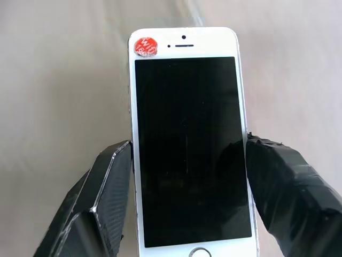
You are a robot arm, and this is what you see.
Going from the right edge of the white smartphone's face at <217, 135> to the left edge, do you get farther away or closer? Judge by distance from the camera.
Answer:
closer
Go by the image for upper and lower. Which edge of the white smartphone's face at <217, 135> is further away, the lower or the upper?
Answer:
the upper edge
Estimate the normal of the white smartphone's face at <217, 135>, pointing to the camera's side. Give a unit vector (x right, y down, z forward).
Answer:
(0.08, -0.18, -0.98)
